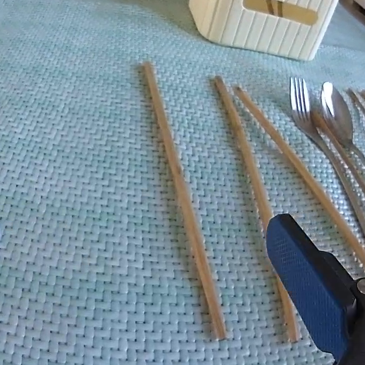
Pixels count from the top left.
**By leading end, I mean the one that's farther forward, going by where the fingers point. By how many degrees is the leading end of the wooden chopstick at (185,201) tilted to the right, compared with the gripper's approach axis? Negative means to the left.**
-8

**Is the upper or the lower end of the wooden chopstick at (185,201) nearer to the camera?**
lower

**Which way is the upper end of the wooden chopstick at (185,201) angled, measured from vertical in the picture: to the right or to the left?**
left

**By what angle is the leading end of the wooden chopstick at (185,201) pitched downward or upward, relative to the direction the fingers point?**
27 degrees up

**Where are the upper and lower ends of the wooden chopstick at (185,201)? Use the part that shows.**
(144,62) and (221,339)

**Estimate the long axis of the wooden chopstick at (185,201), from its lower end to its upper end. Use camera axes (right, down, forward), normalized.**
(-0.23, -0.79, 0.57)

